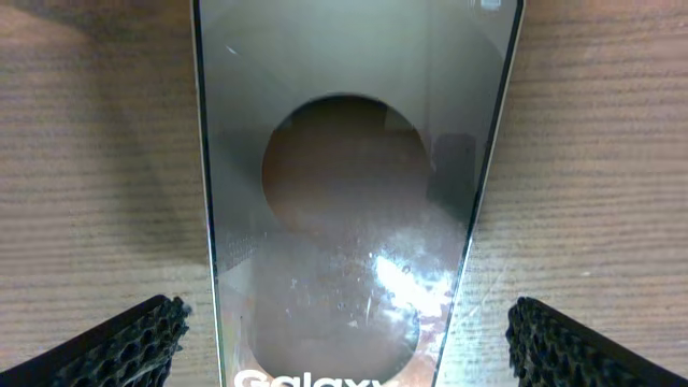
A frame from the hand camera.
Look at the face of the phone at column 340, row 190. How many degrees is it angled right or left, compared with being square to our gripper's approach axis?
Right by 3 deg

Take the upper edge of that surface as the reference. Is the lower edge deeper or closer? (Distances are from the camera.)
Deeper

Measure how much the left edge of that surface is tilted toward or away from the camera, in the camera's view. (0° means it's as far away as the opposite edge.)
Toward by 2 deg

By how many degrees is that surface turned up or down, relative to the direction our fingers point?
Up by 8 deg

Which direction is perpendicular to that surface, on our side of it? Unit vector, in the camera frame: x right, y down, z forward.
x=0.04, y=0.31, z=-0.95

